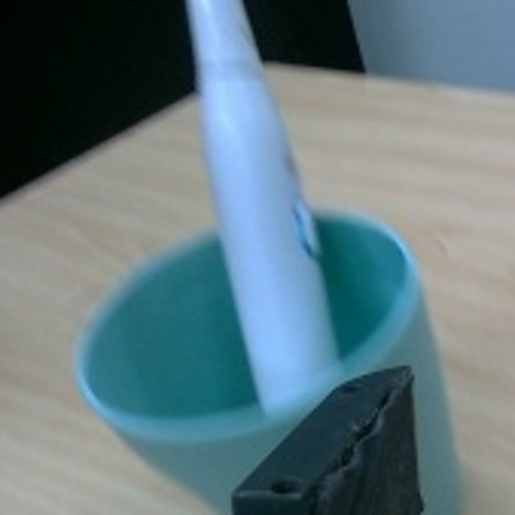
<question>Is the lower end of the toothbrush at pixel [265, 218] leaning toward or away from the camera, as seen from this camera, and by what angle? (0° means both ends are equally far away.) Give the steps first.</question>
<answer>Ends: lower [307, 405]; upper [218, 1]
Axis, upper to lower (right, down, forward): (0.17, 0.98, -0.05)
Result: 6° toward</answer>
